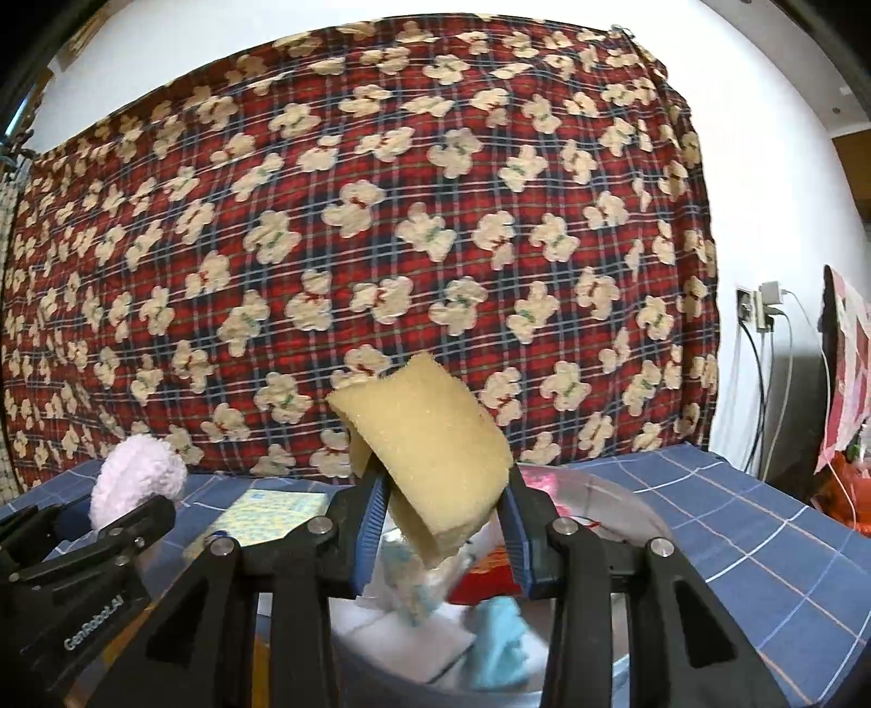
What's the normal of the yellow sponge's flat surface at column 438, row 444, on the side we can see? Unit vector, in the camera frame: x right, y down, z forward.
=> [0.10, -0.66, -0.75]
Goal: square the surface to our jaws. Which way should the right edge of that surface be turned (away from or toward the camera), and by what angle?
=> Turn it toward the camera by 6 degrees
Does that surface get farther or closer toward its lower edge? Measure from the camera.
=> Closer
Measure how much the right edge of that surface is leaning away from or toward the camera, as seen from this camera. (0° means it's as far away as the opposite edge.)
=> Away from the camera by 7 degrees
